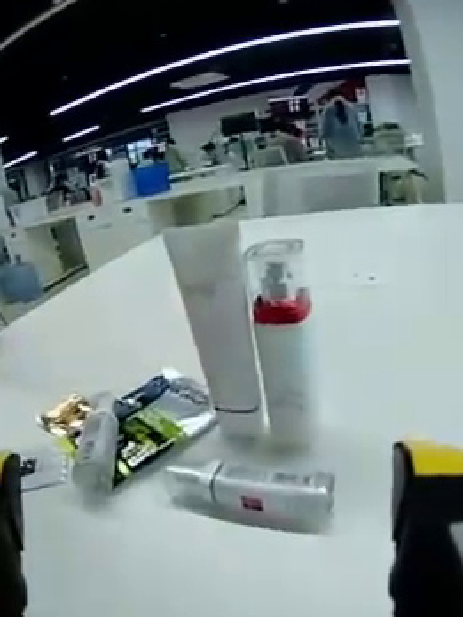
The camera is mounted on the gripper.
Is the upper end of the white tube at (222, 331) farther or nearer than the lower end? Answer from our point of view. nearer
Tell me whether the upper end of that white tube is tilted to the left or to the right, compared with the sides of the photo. to the left
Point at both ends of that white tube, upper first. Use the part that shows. (194, 222) and (249, 440)
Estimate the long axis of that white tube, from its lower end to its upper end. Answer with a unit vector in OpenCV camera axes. [-0.22, -0.91, -0.35]
